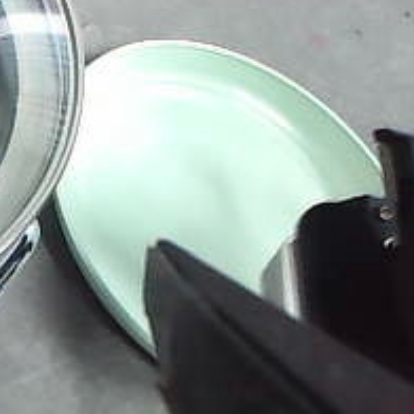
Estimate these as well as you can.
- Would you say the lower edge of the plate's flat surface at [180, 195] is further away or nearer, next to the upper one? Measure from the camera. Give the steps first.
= Normal (right, down, forward): [0.53, -0.48, -0.70]
Result: Nearer.
